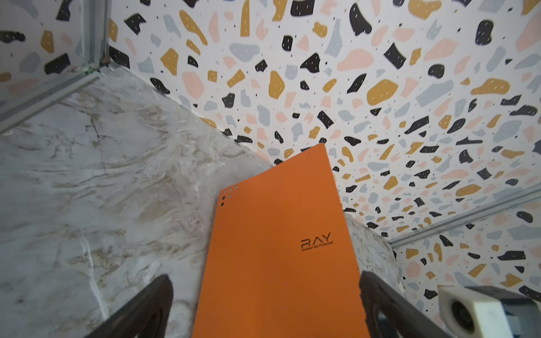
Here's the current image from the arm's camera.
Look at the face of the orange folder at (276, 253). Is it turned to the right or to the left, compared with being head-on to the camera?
To the left.

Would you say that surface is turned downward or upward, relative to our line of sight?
Upward.

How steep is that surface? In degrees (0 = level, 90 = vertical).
76°.

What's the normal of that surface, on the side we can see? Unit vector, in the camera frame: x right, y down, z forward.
(-0.63, -0.55, -0.55)

